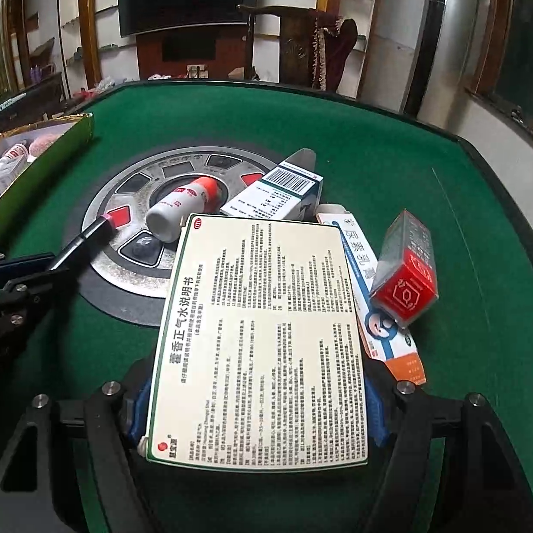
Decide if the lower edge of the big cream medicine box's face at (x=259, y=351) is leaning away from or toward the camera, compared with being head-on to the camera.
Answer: Toward
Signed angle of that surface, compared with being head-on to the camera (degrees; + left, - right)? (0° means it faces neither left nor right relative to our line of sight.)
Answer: -6
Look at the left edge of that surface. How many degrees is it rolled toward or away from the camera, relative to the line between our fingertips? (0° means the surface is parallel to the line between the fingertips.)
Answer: 5° toward
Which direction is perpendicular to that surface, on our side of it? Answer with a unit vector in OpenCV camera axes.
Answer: x=0.11, y=-0.57, z=-0.81
